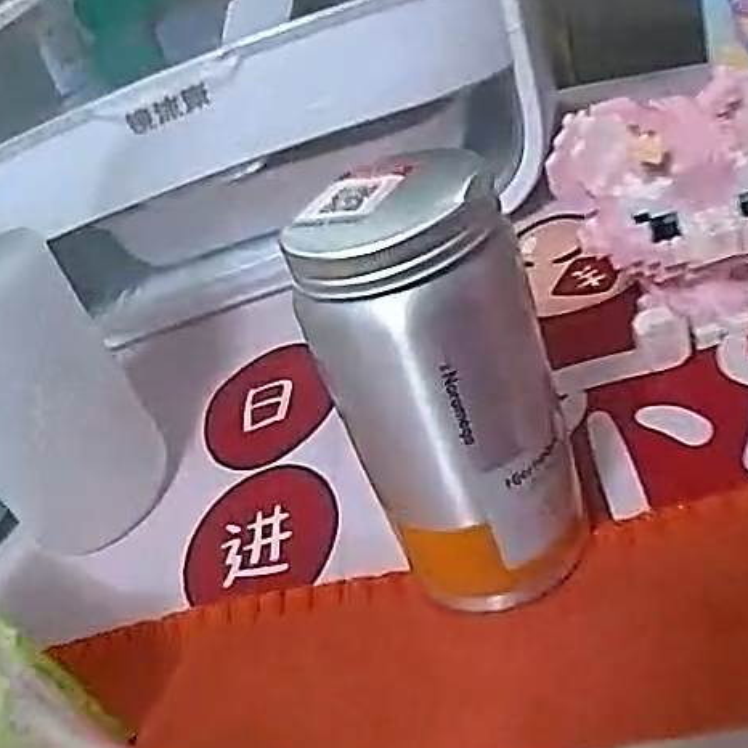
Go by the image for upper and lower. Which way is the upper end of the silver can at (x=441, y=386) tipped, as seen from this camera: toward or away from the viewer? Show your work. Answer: Ends: upper (x=362, y=169); lower (x=526, y=603)
Axis, lower to upper (right, down, forward): x=-0.35, y=-0.81, z=-0.46
Result: toward the viewer
